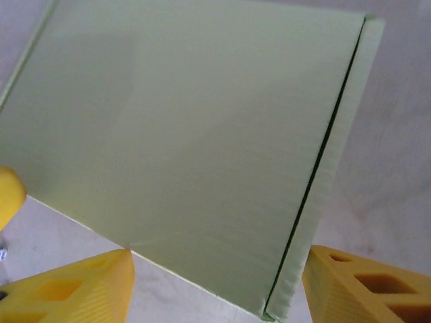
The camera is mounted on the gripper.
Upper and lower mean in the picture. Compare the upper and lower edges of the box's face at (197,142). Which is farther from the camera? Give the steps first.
Normal (right, down, forward): x=-0.23, y=-0.26, z=-0.94
Result: the upper edge
